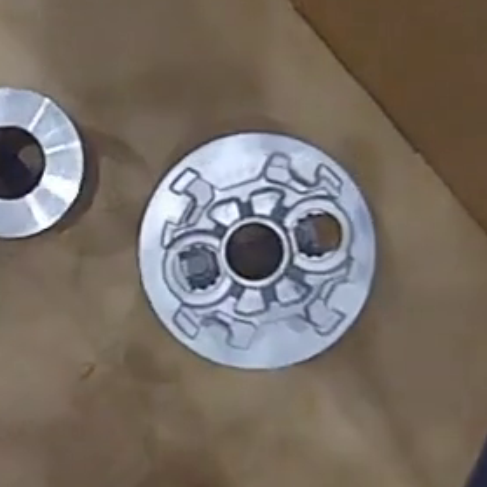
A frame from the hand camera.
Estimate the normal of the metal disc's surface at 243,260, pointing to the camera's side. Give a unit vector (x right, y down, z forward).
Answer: [0.01, 0.02, -1.00]
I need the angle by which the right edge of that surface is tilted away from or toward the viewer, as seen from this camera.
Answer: away from the viewer by 1°
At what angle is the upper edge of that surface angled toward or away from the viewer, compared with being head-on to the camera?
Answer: toward the viewer by 2°
